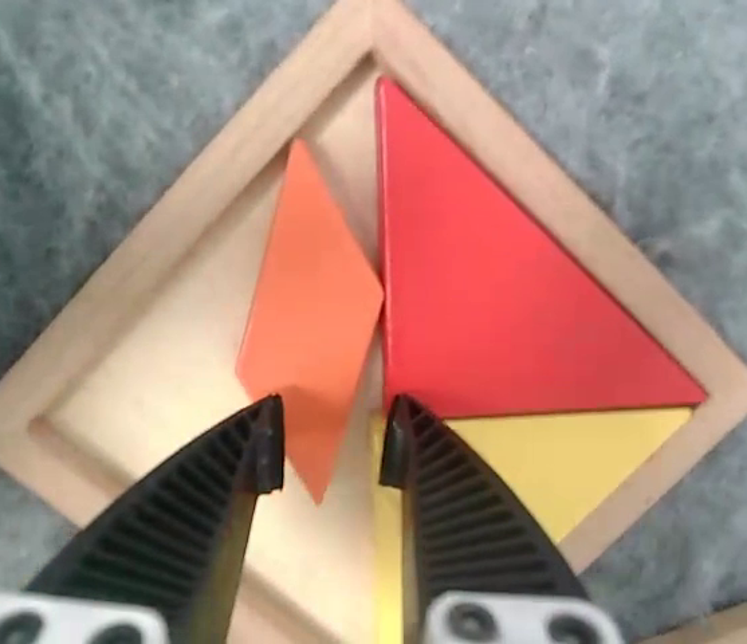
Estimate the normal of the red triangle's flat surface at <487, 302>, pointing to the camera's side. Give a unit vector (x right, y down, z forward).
(0.08, 0.20, -0.98)
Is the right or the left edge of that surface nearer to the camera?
The left edge
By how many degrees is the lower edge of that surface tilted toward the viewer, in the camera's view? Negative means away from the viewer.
-10
